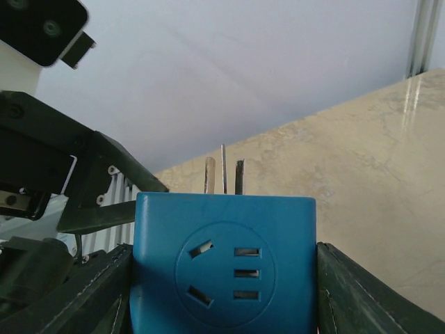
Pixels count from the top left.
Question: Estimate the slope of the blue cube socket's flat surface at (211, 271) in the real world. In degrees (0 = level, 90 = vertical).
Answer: 44 degrees

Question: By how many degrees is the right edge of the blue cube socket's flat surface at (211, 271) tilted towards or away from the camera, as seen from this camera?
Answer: 0 degrees

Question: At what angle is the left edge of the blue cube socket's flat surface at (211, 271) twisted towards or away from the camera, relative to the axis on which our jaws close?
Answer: 3 degrees towards

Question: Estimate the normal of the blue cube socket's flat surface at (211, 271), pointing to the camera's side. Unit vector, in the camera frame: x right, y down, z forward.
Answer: (0.04, -0.14, -0.99)

